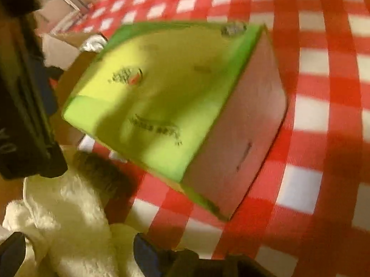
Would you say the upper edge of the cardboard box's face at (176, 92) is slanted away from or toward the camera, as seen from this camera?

away

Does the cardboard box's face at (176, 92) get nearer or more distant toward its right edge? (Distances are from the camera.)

nearer

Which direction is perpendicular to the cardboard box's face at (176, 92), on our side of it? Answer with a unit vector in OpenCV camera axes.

[-0.41, -0.48, -0.78]

